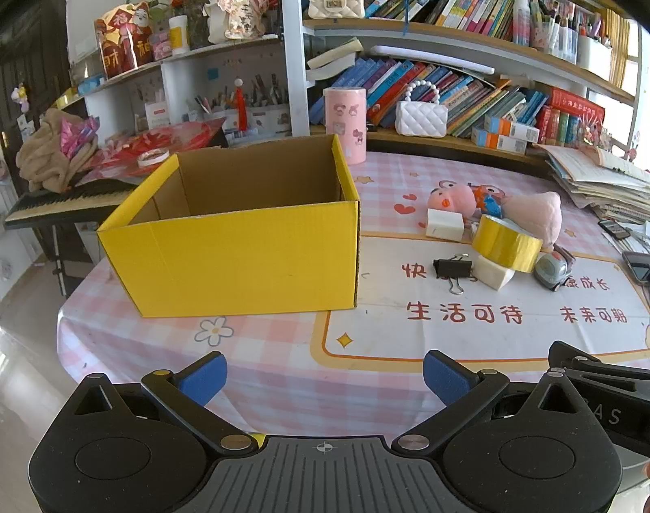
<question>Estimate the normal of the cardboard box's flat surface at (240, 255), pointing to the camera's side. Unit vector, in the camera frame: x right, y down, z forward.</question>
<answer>[0.06, 0.61, -0.79]</answer>
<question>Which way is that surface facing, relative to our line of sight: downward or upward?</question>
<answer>Downward.</answer>
